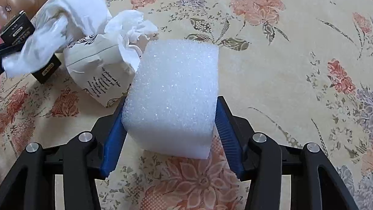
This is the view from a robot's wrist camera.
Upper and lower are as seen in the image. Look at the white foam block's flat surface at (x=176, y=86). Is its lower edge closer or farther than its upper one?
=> closer
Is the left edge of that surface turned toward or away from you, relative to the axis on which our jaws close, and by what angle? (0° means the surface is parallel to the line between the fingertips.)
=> away by 3 deg
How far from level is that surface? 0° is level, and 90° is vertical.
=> 7 deg
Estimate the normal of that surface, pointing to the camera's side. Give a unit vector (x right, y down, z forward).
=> (0.01, -0.38, -0.92)
